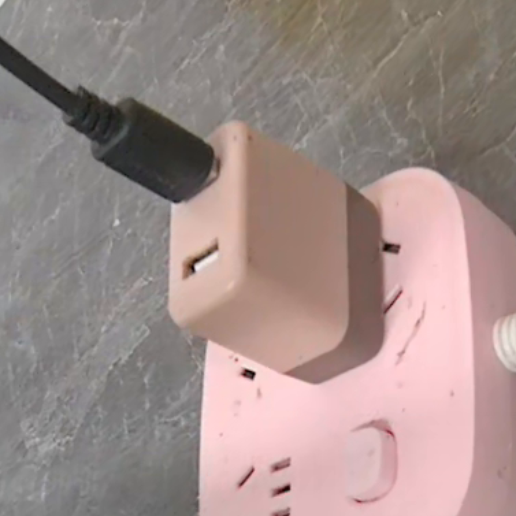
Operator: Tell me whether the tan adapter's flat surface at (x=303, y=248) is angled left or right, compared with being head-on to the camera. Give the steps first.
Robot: Normal (right, down, forward): (0.65, -0.35, -0.68)
Result: right
